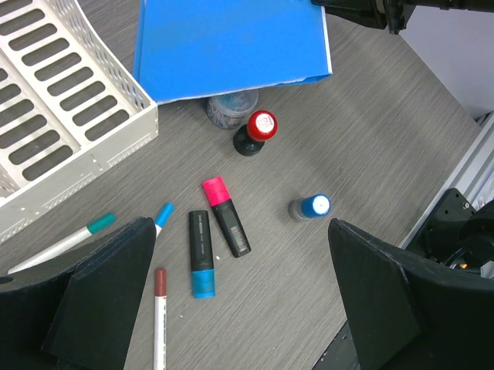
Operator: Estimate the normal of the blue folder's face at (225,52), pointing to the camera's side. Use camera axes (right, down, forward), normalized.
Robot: x=-0.24, y=-0.27, z=-0.93
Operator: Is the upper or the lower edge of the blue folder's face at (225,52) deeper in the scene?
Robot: Upper.
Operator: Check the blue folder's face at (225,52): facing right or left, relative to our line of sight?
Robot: Left.
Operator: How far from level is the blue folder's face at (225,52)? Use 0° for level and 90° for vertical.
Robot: 30°.
